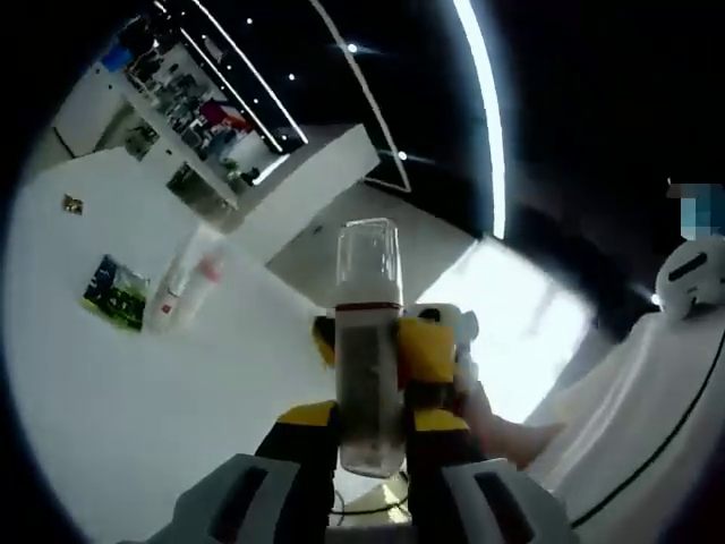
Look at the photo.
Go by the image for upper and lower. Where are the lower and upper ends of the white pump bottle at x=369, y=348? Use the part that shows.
x=371, y=478 and x=368, y=218

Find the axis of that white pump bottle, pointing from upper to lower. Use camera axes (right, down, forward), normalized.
x=0.00, y=0.96, z=-0.30

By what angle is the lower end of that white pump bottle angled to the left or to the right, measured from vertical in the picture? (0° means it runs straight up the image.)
1° right

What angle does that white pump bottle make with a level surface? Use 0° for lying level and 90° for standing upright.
43°

